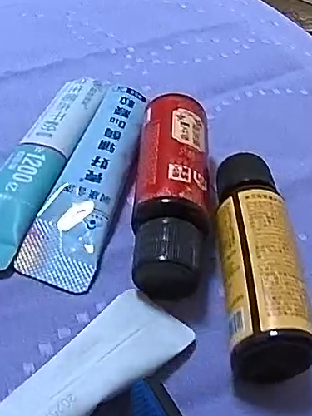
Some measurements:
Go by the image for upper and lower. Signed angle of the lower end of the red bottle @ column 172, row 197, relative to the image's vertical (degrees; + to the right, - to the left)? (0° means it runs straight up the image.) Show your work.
Ends: lower column 169, row 301; upper column 169, row 93
Result: 0

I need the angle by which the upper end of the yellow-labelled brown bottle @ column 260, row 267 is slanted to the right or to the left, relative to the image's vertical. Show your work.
Ends: upper column 234, row 154; lower column 277, row 382
Result: 11 deg left

